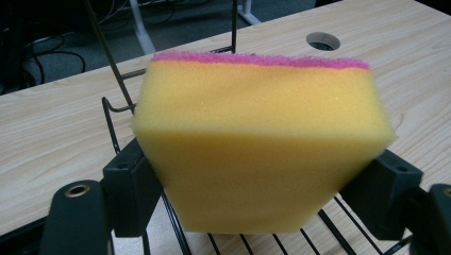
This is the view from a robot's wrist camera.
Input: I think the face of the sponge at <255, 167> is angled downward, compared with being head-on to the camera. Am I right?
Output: yes
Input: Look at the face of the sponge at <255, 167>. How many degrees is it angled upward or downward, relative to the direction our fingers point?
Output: down by 36 degrees
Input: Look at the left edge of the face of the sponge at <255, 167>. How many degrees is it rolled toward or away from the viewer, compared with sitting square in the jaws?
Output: away by 1 degree
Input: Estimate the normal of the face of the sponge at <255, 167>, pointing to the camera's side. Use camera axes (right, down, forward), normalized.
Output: x=-0.02, y=0.80, z=-0.60
